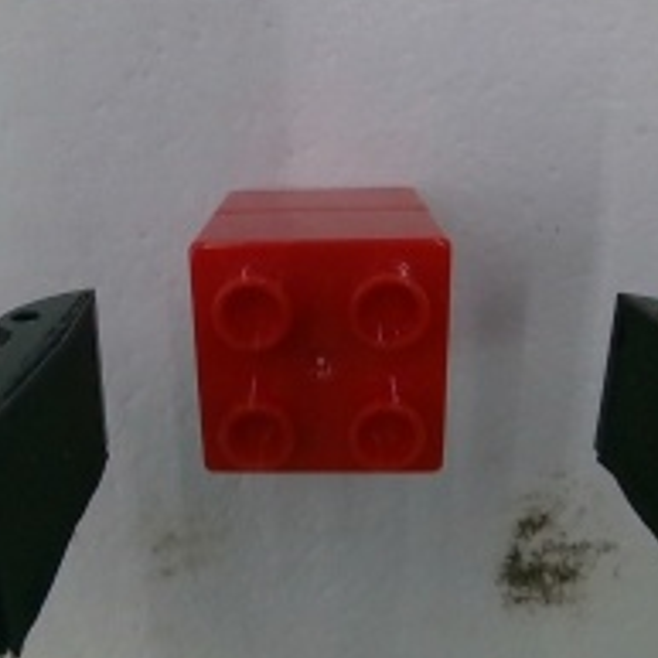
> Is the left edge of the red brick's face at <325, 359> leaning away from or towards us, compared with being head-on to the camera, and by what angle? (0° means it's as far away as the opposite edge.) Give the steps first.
Normal (right, down, forward): x=0.03, y=0.30, z=-0.95
Result: 1 deg towards
